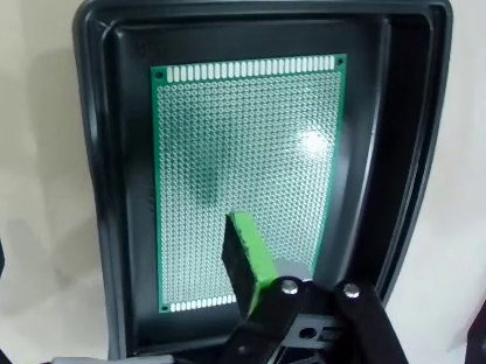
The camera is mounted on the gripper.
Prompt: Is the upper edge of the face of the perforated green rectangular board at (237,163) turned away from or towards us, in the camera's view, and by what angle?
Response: Towards us by 28°

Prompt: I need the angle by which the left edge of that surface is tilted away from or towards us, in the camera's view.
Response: Towards us by 21°

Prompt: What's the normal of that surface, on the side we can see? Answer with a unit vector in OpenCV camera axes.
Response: x=0.34, y=0.48, z=-0.81

